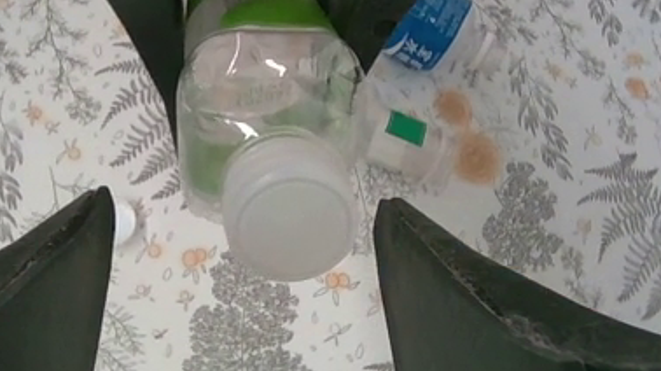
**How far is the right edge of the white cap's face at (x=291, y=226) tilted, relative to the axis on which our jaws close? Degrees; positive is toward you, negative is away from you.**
-5

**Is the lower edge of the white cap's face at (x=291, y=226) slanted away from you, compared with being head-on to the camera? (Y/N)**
Y

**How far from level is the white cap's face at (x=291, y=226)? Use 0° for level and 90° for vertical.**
49 deg.

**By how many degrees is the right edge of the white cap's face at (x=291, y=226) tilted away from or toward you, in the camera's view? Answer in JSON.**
{"direction": "away", "degrees": 9}

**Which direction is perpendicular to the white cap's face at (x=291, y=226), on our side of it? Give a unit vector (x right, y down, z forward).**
(0.18, 0.50, -0.85)

